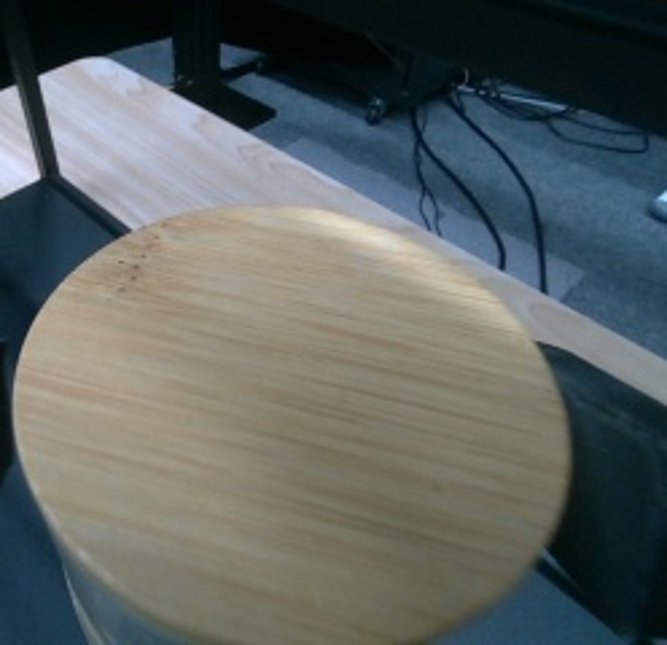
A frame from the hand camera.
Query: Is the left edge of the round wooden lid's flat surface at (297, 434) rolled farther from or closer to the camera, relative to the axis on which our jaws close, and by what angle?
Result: 2 deg farther from the camera
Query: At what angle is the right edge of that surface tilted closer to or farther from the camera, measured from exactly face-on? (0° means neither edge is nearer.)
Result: 9 deg farther from the camera
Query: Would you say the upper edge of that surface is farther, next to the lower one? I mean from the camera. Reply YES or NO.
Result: YES
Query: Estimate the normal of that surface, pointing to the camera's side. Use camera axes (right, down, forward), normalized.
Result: x=0.17, y=-0.66, z=-0.74
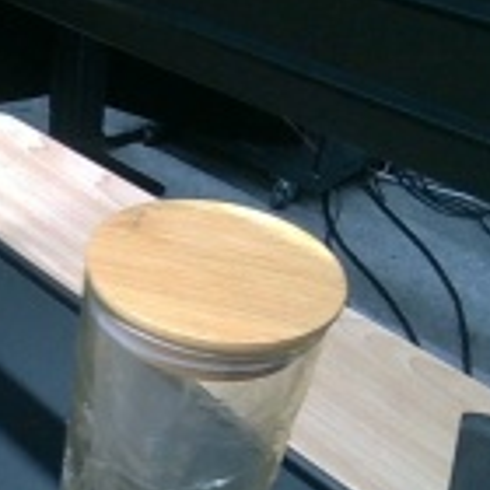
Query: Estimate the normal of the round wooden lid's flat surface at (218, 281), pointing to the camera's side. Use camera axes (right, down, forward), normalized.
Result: x=0.20, y=-0.84, z=-0.51
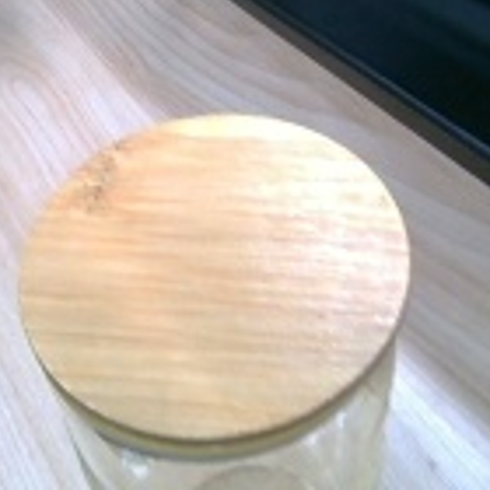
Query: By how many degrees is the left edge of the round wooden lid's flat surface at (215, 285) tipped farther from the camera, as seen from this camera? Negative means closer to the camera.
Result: 7
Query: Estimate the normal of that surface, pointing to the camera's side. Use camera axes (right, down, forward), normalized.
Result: x=-0.07, y=-0.61, z=-0.79
